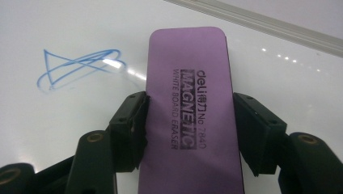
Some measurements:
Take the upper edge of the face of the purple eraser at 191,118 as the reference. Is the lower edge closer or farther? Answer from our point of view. closer
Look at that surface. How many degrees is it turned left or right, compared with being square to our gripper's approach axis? left by 6°
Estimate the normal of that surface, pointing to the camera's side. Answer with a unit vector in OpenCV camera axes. (-0.07, -0.31, -0.95)
